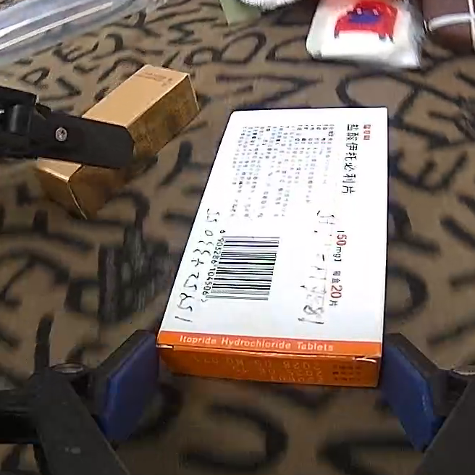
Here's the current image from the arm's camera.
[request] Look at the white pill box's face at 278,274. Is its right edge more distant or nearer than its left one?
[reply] Nearer
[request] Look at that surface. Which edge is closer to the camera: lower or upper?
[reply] Lower
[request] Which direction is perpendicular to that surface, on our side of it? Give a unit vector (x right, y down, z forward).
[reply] (-0.18, -0.67, -0.72)
